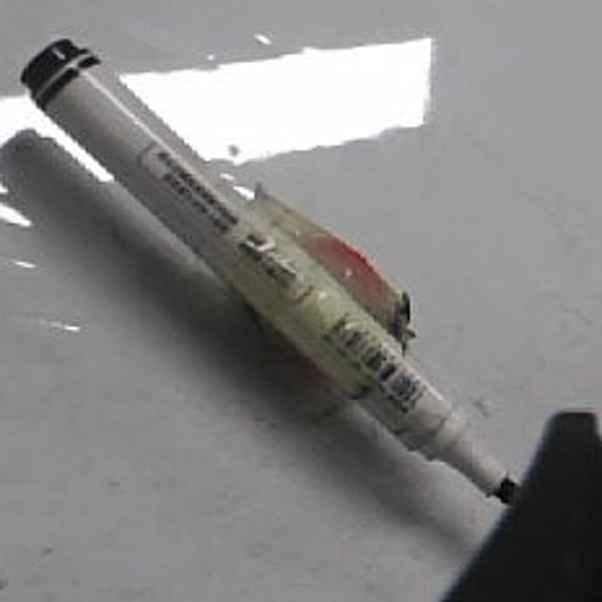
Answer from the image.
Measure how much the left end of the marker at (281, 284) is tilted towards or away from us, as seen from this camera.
Away by 1°.
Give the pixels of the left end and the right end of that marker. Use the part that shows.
(38, 55) and (509, 500)
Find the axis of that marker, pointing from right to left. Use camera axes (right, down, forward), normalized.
(-0.72, -0.70, 0.01)
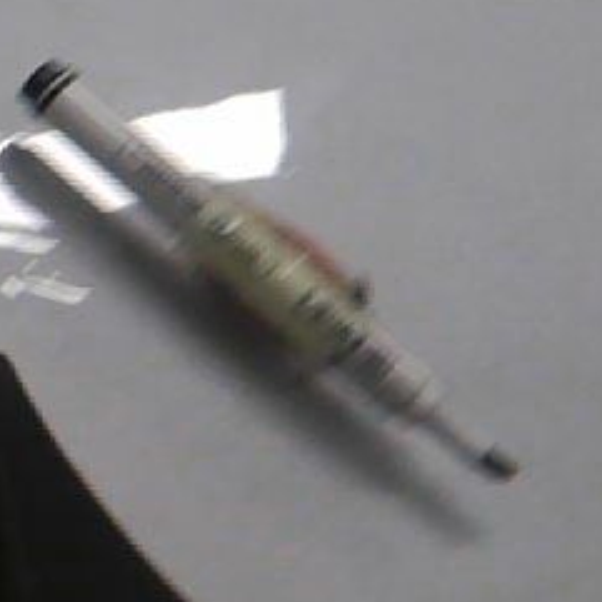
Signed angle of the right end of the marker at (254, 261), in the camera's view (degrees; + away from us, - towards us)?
1
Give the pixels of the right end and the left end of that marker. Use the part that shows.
(510, 478) and (32, 73)
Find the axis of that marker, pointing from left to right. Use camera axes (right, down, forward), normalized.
(0.75, 0.65, 0.06)
